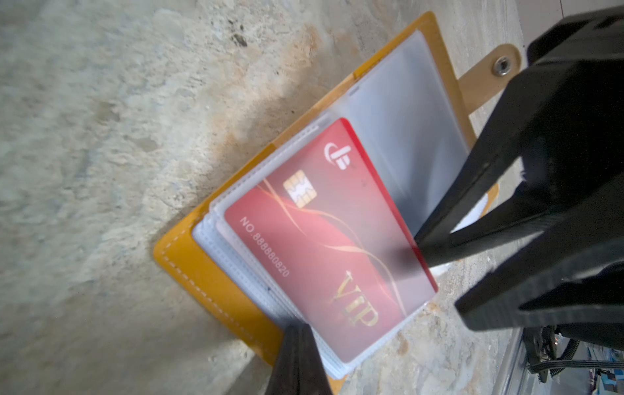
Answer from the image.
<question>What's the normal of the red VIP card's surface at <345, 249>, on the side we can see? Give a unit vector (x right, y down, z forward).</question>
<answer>[0.26, 0.13, -0.96]</answer>
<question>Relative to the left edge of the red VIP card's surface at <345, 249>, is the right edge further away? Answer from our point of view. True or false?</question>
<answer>True</answer>
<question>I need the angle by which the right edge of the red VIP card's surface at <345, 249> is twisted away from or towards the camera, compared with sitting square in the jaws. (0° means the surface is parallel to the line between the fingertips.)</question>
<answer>Away by 10°</answer>
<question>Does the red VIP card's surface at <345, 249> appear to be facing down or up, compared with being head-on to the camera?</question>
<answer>Down</answer>
